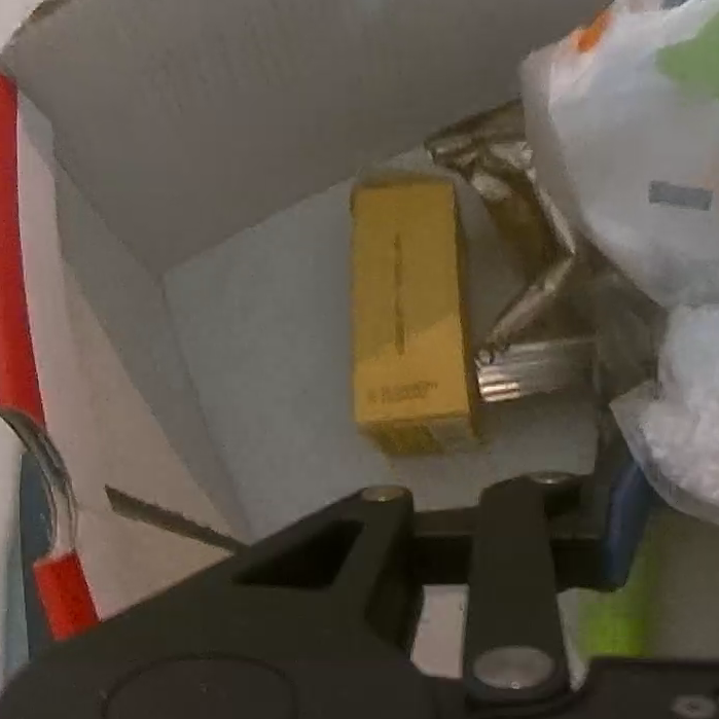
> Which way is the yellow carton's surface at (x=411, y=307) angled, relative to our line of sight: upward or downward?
up
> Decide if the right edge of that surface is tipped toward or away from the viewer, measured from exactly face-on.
toward
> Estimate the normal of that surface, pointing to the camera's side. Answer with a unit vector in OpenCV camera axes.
[-0.29, -0.33, -0.90]
